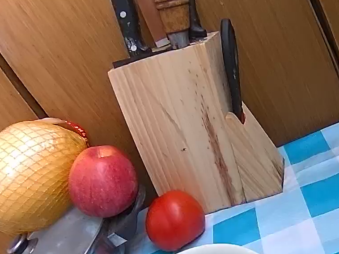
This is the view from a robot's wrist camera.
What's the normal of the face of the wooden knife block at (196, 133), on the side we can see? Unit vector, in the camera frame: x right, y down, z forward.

[-0.30, 0.45, -0.84]

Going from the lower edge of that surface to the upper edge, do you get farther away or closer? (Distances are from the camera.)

closer

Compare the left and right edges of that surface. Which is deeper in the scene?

the left edge

